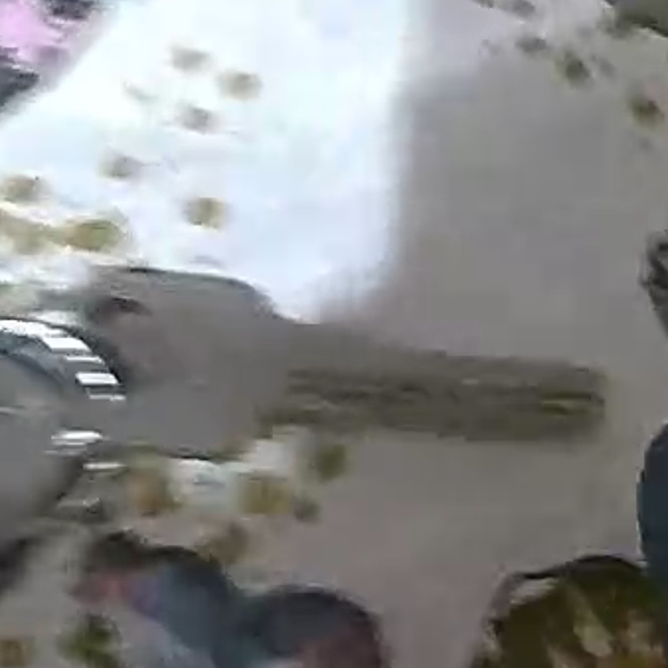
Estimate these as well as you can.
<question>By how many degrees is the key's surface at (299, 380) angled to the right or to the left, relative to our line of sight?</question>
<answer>8° right.</answer>
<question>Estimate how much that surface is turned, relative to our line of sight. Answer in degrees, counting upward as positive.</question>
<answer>18</answer>
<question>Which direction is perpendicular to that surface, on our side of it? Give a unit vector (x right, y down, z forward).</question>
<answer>[0.16, -0.35, -0.92]</answer>
